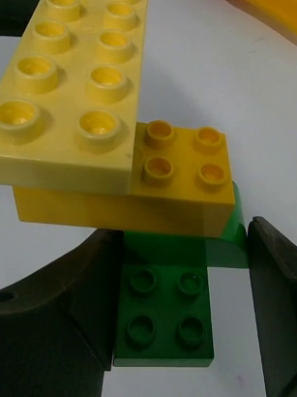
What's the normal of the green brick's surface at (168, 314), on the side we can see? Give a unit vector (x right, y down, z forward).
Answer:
(0.06, -0.54, -0.84)
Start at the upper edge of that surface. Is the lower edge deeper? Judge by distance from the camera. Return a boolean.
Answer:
False
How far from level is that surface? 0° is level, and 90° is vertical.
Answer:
32°
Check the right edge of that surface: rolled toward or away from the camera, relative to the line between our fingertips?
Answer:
Away
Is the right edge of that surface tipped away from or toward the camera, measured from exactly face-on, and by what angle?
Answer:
Away by 6°
